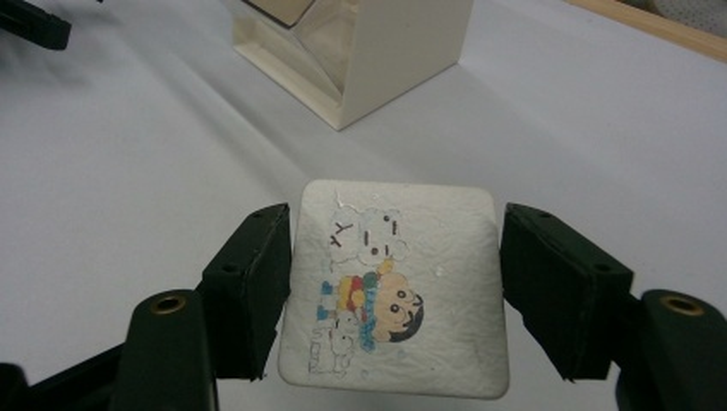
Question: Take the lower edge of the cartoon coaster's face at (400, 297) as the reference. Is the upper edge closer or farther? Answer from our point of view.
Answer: farther

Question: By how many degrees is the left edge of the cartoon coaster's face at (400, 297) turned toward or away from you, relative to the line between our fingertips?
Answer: 2 deg away from me

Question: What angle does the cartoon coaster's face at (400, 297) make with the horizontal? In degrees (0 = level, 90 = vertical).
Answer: 11 deg

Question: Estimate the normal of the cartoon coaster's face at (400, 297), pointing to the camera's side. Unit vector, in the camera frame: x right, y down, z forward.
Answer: x=-0.02, y=-0.44, z=-0.90

